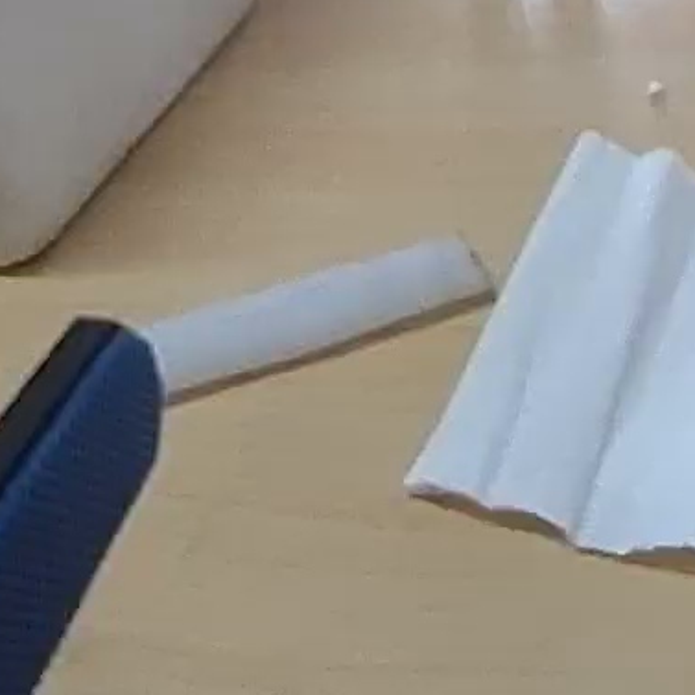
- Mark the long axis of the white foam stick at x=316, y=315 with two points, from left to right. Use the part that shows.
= x=145, y=370 and x=487, y=257
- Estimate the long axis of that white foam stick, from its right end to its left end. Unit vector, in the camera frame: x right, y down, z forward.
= x=-0.94, y=0.33, z=0.01
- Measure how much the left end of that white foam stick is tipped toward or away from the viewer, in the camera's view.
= away by 1°
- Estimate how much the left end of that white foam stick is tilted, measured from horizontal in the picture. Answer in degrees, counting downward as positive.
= 18
